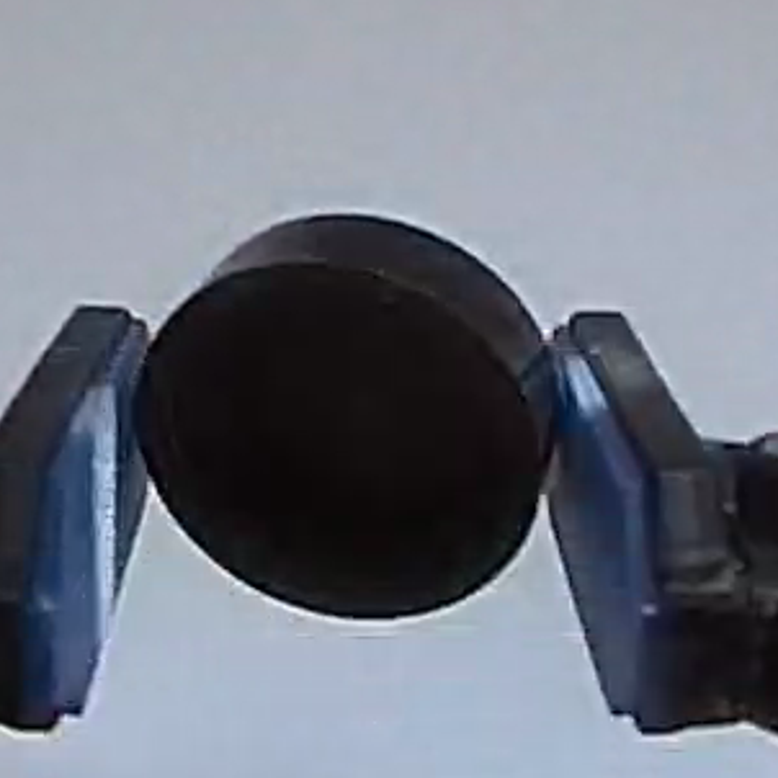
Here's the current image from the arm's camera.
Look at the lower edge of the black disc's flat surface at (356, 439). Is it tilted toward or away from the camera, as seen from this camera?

Away.

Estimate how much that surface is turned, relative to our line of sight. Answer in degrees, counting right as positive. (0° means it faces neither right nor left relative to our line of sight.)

-10

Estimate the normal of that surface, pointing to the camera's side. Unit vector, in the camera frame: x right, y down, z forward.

(-0.14, 0.35, -0.93)

